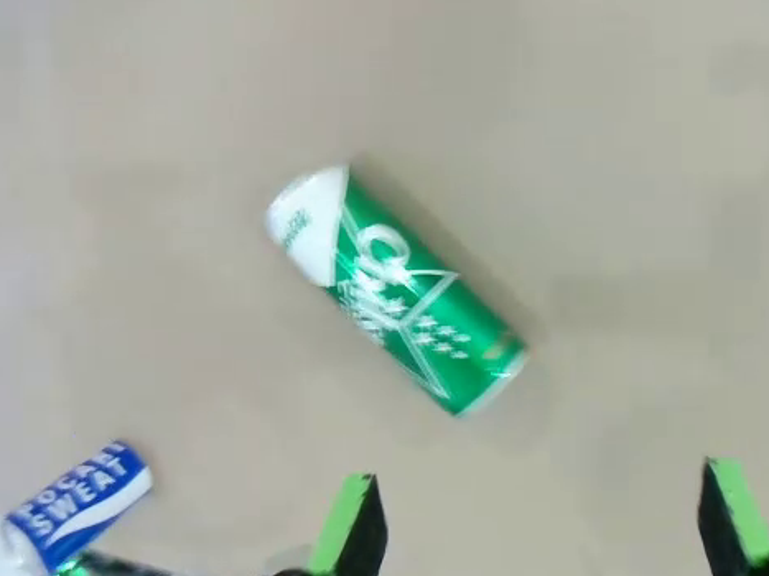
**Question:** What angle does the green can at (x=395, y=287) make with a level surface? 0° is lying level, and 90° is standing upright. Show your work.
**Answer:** Ends: left (x=289, y=184); right (x=503, y=388)
Axis, right to left (right, down, forward): x=-0.72, y=-0.69, z=0.05
Up: x=-0.38, y=0.27, z=-0.89
Result: 3 deg

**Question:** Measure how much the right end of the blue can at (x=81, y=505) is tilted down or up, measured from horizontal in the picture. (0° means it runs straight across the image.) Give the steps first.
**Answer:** Ends: right (x=141, y=458); left (x=23, y=553)
Result: 39 deg up

